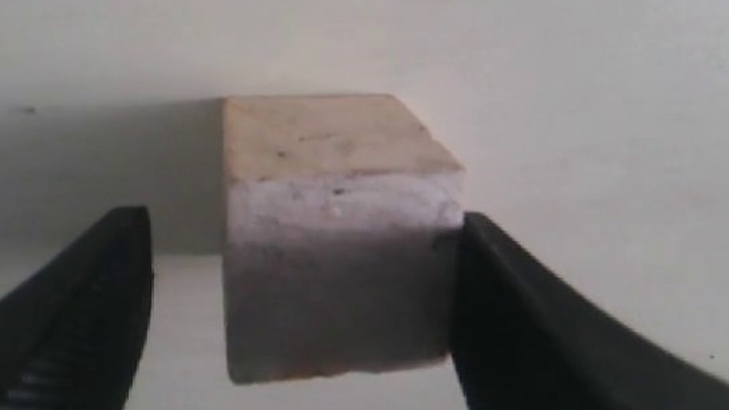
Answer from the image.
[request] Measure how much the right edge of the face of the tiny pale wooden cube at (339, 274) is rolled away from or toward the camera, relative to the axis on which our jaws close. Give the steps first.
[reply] Normal (right, down, forward): x=0.22, y=0.42, z=-0.88
Line between the fingertips: x=0.99, y=-0.01, z=0.10
Result: 7 degrees away from the camera
